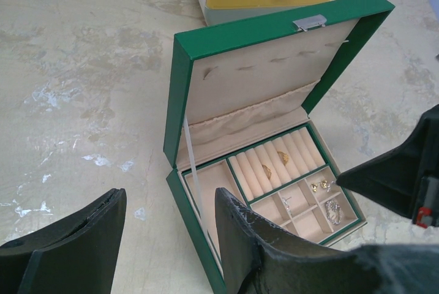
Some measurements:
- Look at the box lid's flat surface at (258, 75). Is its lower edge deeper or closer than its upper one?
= deeper
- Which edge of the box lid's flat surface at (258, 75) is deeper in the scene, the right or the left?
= the right edge
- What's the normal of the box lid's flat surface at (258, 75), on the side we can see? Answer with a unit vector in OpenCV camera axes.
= (0.50, 0.78, -0.37)
